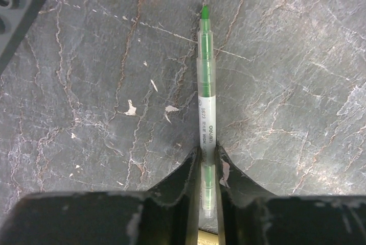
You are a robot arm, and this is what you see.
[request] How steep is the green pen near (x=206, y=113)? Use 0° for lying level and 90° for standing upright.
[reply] 2°
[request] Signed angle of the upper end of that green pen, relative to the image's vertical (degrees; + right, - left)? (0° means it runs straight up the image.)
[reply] -1
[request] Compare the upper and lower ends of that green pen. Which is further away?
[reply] Lower
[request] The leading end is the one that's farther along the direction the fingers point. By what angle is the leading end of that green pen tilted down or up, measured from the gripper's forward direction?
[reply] 66° up
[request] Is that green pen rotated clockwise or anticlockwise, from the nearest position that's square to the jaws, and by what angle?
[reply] 0°
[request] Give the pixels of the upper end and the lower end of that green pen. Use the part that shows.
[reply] (x=204, y=5) and (x=208, y=217)
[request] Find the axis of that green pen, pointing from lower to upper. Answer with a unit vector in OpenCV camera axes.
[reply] (-0.06, -0.90, -0.44)
